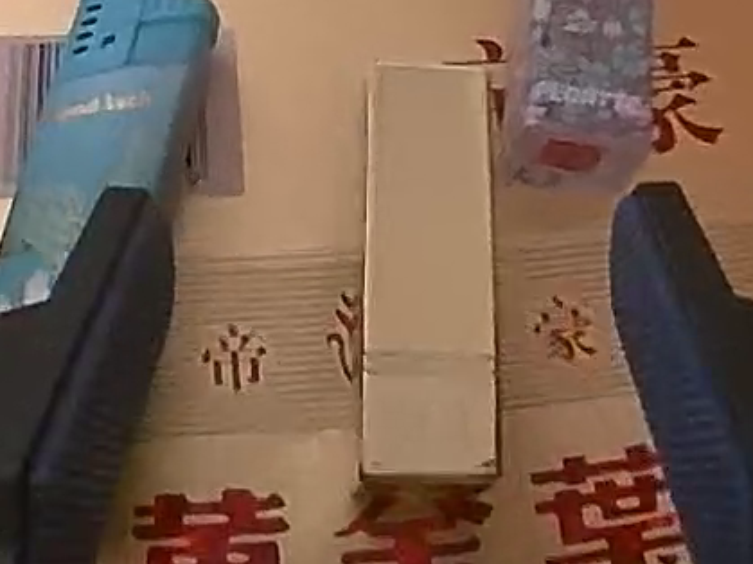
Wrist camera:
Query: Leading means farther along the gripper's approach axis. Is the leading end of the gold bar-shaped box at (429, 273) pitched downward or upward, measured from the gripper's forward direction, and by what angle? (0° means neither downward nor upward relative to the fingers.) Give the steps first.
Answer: Ends: upper (431, 62); lower (425, 483)
Axis, lower to upper (right, down, forward): x=0.03, y=-0.95, z=0.31
Fingers: x=0.01, y=-0.56, z=0.83
Result: up by 38°
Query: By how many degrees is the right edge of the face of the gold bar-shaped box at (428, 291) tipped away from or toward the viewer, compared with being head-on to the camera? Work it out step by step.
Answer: Normal (right, down, forward): x=0.09, y=-0.30, z=-0.95
Result: away by 8°
